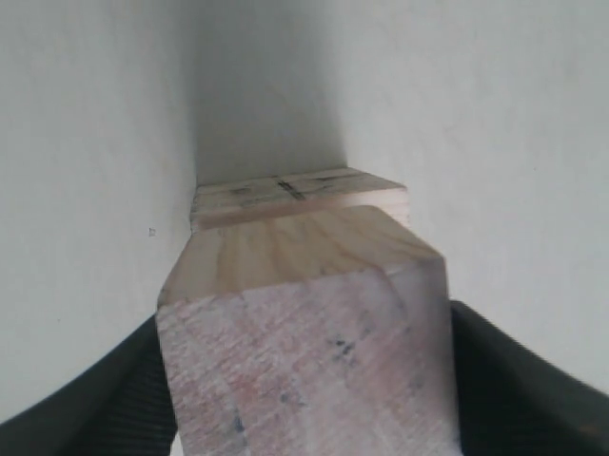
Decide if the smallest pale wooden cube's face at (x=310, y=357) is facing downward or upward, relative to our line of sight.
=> Downward.
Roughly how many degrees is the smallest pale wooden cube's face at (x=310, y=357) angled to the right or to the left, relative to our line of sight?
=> To the right by 12°.
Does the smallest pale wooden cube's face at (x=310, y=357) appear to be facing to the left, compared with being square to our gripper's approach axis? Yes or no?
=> No.
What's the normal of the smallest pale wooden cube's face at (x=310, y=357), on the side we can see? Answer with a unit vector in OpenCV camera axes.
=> [0.19, 0.12, -0.98]
